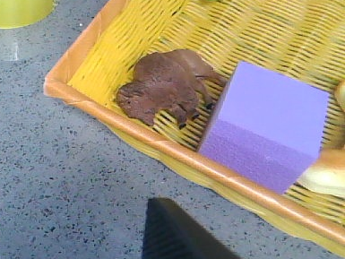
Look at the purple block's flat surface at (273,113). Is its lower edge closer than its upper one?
Yes
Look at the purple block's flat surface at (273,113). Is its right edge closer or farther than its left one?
Farther
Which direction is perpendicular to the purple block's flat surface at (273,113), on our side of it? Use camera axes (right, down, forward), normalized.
x=0.24, y=-0.58, z=-0.78
